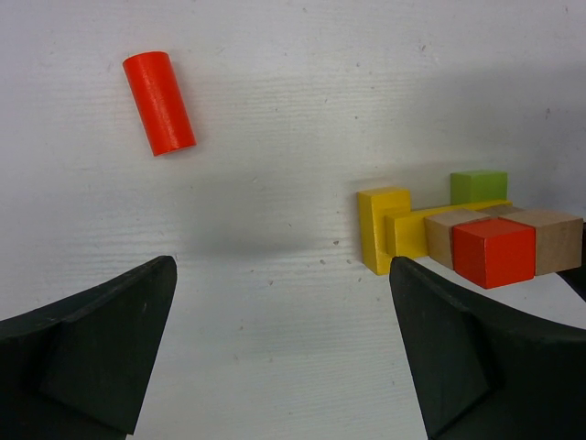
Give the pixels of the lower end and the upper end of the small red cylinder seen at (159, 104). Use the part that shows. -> (175, 150) and (142, 53)
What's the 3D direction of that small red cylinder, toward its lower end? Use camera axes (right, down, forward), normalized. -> x=0.25, y=0.94, z=0.24
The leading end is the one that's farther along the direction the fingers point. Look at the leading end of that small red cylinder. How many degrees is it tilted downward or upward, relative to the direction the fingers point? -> 57 deg upward
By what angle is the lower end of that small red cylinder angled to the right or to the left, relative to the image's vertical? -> 18 deg to the right
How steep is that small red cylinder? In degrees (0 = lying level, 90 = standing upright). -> 2 deg
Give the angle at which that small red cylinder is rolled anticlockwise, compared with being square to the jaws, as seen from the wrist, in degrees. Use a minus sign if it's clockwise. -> 18
